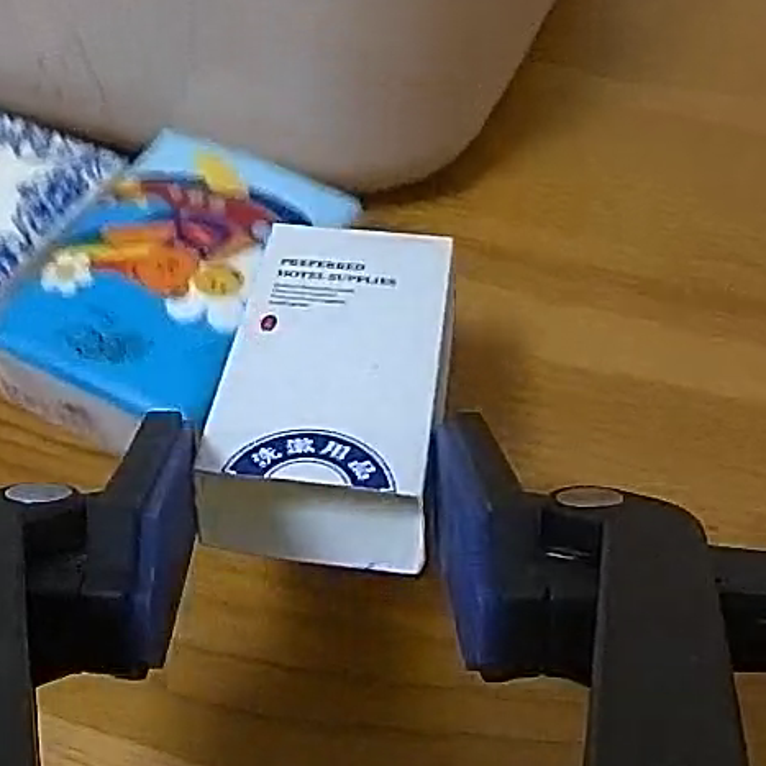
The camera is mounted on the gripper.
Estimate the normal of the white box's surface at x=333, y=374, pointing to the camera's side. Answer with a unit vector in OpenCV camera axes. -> [-0.03, -0.77, -0.64]
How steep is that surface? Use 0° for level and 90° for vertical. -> 11 degrees
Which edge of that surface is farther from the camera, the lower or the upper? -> Upper
